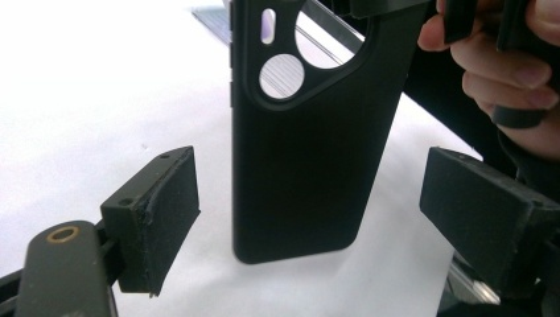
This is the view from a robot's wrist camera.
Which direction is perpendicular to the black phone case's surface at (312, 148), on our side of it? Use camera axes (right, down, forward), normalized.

[0.25, 0.54, -0.80]

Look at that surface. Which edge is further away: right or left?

right

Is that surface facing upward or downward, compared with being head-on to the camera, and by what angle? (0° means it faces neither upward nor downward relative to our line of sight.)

33° down

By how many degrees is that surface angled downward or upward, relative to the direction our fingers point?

17° down

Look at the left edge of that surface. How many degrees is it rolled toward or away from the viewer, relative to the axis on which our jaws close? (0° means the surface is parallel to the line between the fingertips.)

15° toward

